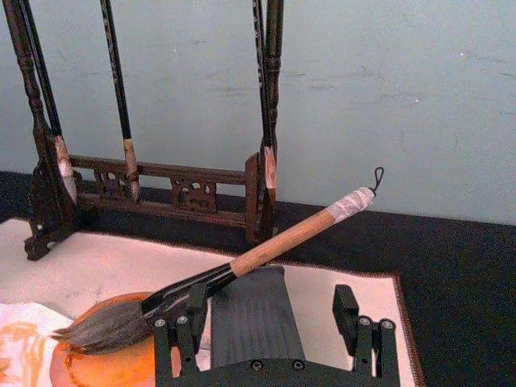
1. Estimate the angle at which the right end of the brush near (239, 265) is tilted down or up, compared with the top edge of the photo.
up by 28°
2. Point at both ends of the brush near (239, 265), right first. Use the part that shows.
(391, 183) and (60, 360)
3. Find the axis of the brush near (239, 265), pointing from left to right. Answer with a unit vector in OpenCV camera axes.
[0.88, -0.48, -0.01]
